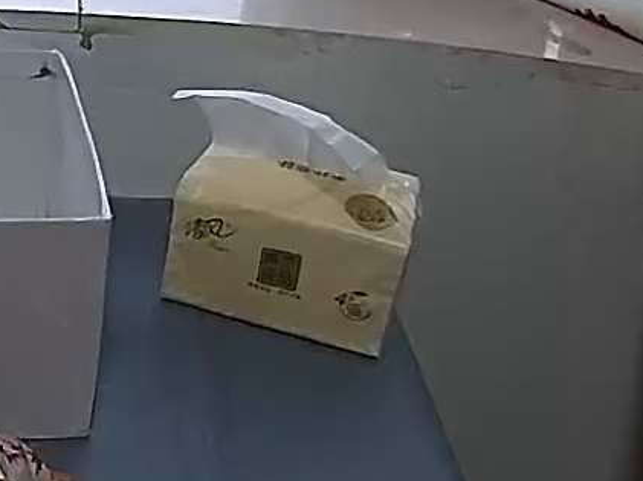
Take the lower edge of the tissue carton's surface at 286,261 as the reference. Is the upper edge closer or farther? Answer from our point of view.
Closer.
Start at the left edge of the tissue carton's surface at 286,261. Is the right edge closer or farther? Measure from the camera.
Closer.
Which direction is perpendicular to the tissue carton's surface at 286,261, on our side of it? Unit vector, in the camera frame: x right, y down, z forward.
[-0.16, 0.42, -0.89]
